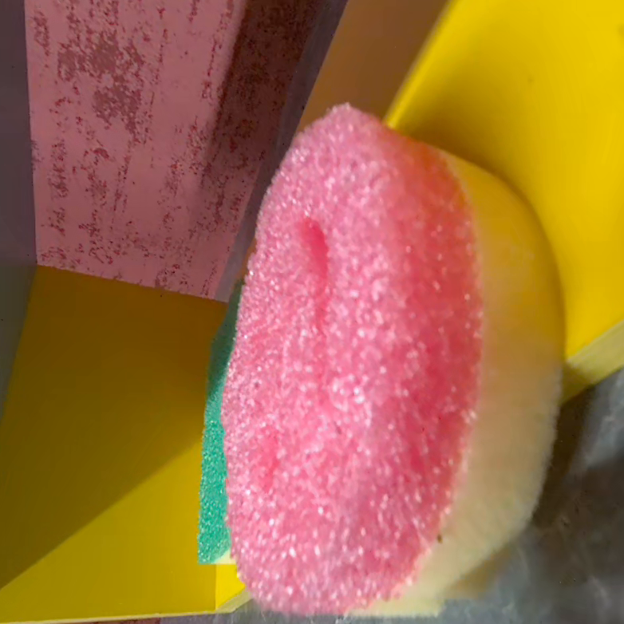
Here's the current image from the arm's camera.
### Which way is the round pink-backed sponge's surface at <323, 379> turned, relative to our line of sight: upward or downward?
up

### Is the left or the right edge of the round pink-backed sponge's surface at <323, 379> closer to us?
right

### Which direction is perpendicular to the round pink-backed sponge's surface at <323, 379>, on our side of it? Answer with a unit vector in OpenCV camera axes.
(-0.89, -0.18, -0.43)

